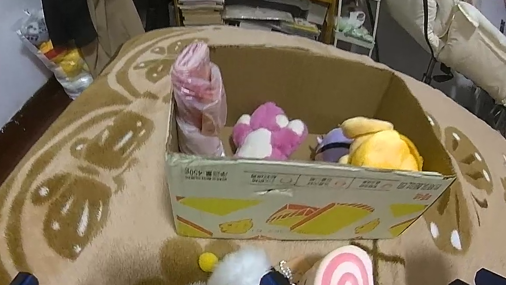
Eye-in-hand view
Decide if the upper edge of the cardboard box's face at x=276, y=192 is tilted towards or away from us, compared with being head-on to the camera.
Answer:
Towards.
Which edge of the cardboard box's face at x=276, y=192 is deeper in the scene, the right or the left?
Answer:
Right.
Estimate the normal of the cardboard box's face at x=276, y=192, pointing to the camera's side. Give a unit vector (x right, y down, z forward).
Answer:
(0.10, 0.74, -0.67)
